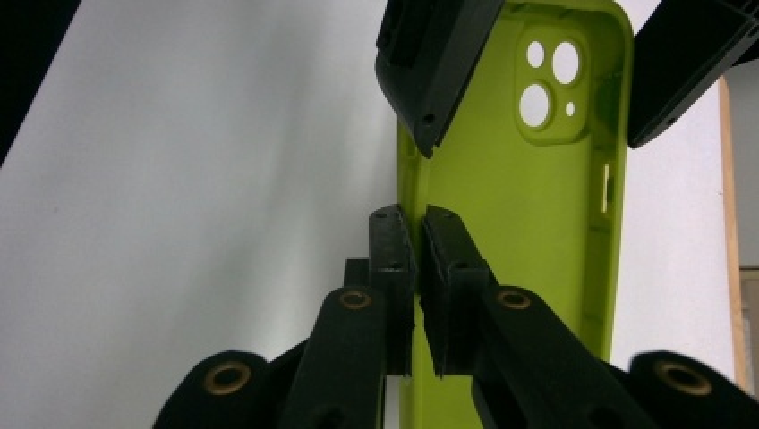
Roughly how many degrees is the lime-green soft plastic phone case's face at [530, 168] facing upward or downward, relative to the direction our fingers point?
5° up
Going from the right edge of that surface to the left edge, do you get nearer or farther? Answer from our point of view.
nearer
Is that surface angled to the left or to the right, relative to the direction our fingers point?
right
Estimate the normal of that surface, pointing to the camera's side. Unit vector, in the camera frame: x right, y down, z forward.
[0.18, 0.21, -0.96]
